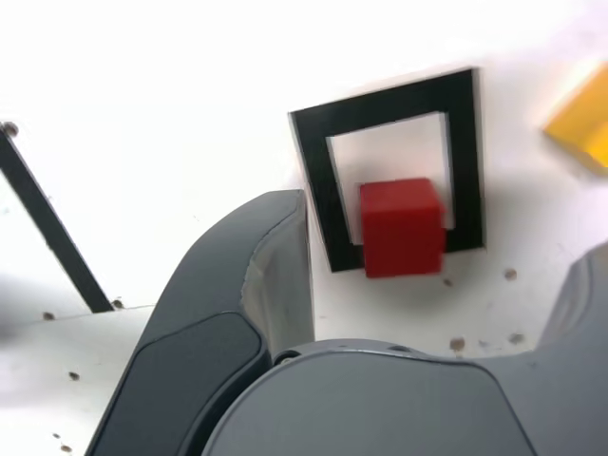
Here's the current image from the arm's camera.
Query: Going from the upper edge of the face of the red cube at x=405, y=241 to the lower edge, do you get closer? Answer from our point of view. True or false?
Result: False
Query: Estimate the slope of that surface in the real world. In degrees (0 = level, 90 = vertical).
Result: 2 degrees
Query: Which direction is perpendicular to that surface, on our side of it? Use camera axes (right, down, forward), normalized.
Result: (-0.09, 0.49, -0.87)
